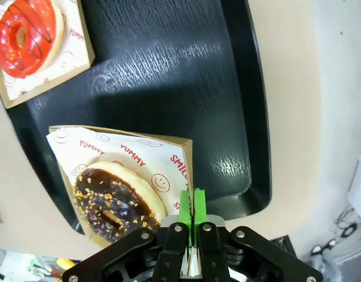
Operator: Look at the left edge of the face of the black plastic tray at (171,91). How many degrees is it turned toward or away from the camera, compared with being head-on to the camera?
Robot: 4° away
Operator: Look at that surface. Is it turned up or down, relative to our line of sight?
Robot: Down
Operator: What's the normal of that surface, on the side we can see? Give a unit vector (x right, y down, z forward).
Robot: x=-0.03, y=0.44, z=-0.90
